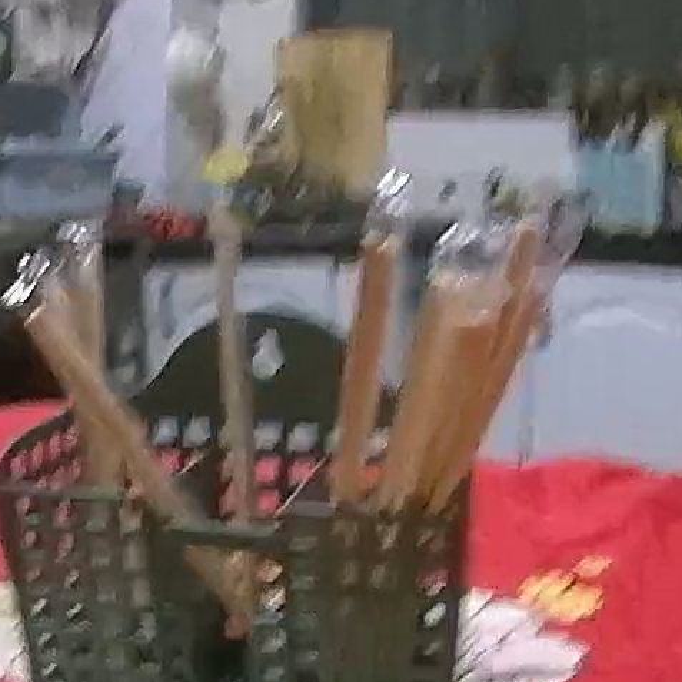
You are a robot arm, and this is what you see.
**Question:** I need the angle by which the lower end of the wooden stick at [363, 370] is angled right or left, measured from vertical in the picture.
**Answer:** 9 degrees left.

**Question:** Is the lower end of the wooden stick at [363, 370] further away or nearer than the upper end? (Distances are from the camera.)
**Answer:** Further away.

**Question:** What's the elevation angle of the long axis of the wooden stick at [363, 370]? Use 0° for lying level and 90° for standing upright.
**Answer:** 78 degrees.

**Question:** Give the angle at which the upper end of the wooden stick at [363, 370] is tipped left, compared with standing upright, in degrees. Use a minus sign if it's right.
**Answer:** -9

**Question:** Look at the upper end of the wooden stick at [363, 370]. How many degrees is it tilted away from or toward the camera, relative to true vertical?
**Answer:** 8 degrees toward the camera.

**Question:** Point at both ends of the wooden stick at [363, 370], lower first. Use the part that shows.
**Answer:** [343, 505] and [385, 234]

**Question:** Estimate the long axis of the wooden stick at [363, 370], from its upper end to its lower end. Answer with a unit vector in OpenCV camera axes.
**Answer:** x=-0.14, y=0.94, z=0.30

